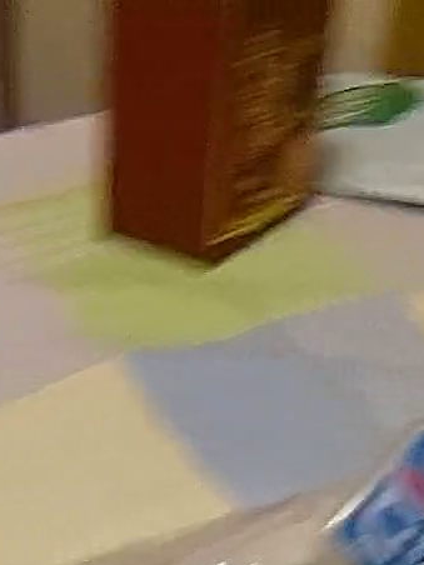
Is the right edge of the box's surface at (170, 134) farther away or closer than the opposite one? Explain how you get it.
Normal (right, down, forward): [-0.50, 0.40, -0.77]
Result: closer

